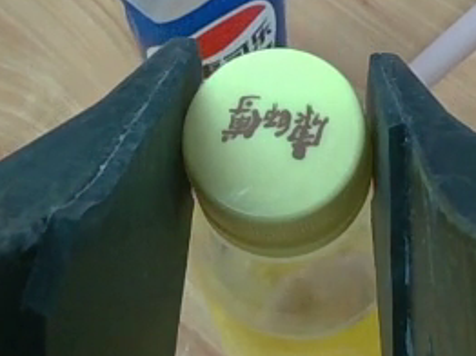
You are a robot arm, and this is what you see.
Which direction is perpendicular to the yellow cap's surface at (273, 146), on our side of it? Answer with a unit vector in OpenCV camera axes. [-0.10, -0.36, -0.93]
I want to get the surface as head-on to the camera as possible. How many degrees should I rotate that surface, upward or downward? turn it down by 23 deg
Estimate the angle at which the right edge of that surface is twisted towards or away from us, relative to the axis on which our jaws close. 0 deg
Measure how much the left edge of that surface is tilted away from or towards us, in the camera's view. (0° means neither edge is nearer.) away by 4 deg
